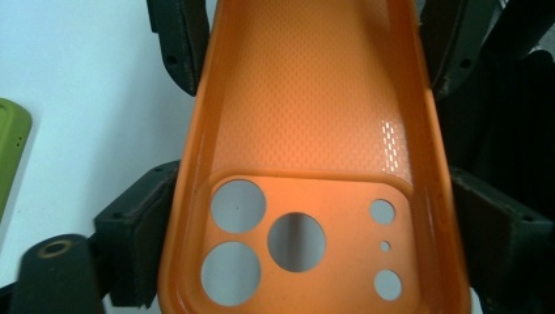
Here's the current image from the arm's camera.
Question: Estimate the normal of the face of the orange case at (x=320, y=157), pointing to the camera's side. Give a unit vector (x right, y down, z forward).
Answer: (-0.01, -0.39, -0.92)

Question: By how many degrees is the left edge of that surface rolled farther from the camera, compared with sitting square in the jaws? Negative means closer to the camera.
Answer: 1

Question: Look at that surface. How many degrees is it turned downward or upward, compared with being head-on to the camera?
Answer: Upward by 23 deg

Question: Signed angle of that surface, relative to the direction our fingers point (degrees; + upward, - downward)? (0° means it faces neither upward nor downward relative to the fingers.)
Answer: 40

